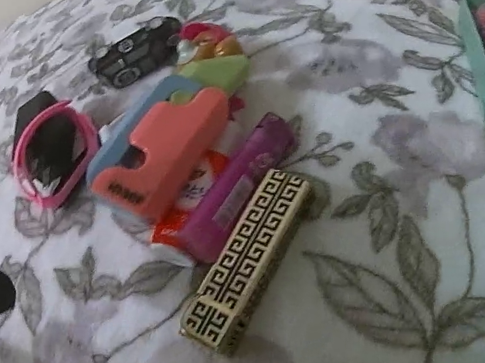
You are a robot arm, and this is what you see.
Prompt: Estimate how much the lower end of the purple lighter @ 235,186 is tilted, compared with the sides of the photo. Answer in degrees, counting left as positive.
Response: 35

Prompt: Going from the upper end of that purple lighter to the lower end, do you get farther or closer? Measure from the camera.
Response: closer

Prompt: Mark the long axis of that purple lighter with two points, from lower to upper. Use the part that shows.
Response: 189,255 and 284,120

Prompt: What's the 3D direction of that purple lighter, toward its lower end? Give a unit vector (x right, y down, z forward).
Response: (-0.48, 0.70, -0.53)

